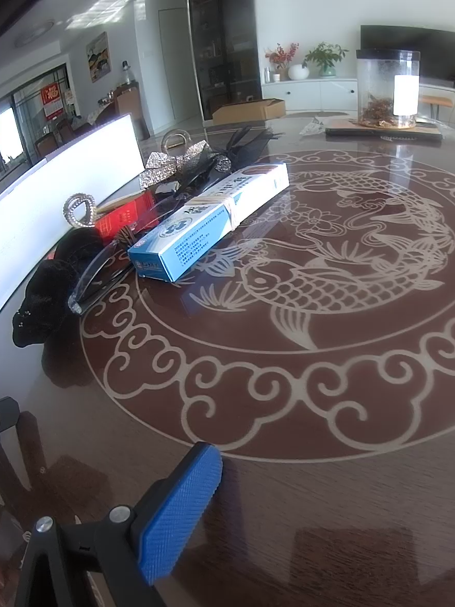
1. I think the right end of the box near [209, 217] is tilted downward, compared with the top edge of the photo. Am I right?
no
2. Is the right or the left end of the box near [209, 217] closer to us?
left
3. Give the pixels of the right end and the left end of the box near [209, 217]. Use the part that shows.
[285, 166] and [140, 277]
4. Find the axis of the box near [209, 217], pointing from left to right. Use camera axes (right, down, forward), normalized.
(0.60, -0.66, 0.46)
